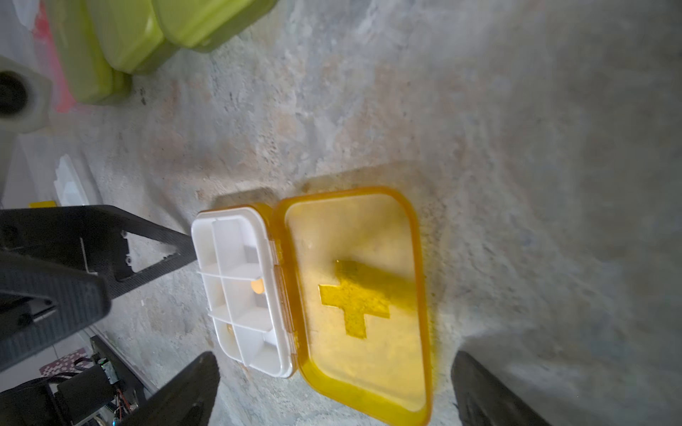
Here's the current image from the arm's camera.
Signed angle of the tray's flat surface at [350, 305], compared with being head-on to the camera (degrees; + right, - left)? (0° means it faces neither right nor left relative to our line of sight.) -31
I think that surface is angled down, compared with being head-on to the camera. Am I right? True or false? True
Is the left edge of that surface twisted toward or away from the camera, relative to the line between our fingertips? Away
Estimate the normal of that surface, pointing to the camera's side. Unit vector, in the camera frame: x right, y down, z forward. [-0.49, 0.19, -0.85]
